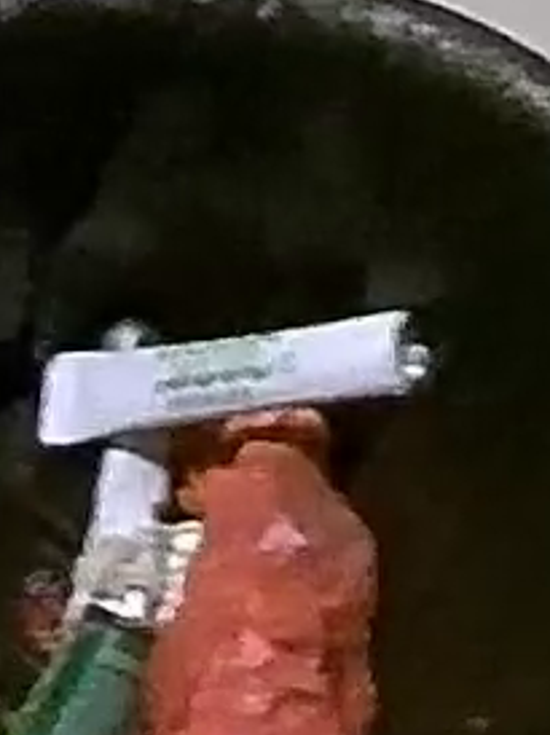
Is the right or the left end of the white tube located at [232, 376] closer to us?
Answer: the right end
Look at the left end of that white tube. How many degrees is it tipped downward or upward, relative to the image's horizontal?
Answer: 7 degrees downward
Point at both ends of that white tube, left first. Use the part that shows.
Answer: [36, 398] and [427, 347]
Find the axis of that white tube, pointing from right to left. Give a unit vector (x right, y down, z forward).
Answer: (-0.84, 0.12, 0.52)
